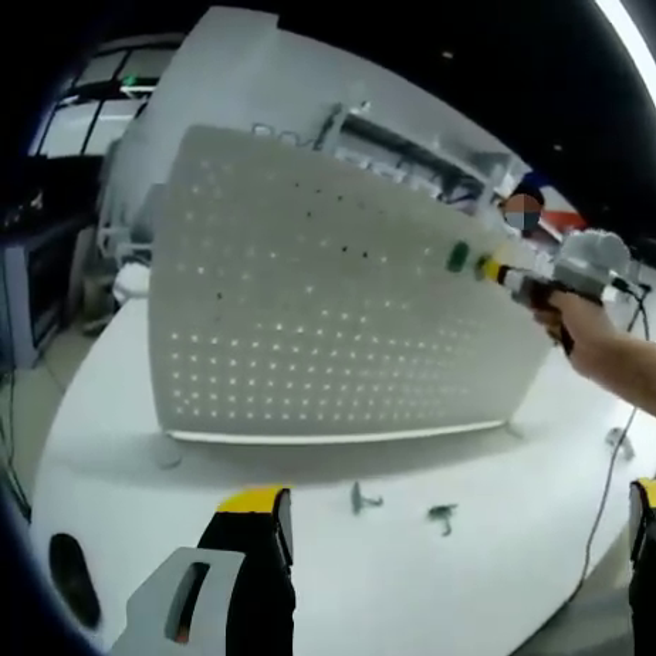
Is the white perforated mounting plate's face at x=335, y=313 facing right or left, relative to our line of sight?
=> Right.
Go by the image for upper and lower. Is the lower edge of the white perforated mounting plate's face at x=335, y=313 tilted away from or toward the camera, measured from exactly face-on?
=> Away from the camera.
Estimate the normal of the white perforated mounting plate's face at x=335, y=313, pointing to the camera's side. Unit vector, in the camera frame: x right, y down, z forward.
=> [0.23, 0.42, -0.88]
